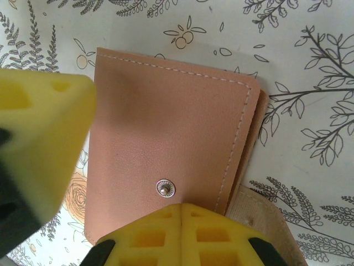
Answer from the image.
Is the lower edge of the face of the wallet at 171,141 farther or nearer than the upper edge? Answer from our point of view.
Farther

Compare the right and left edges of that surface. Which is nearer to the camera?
Right

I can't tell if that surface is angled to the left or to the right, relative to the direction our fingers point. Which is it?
Left

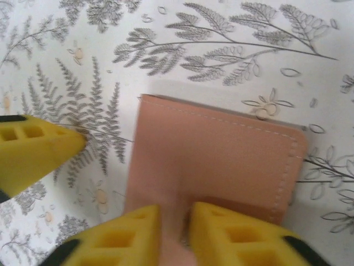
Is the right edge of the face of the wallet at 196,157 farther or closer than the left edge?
Closer

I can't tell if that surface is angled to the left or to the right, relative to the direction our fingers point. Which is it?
Left

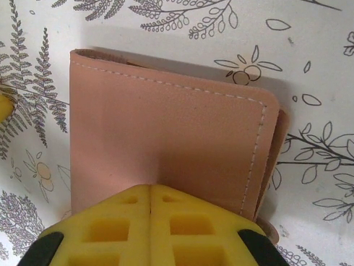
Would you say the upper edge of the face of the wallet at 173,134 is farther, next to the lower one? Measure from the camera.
No

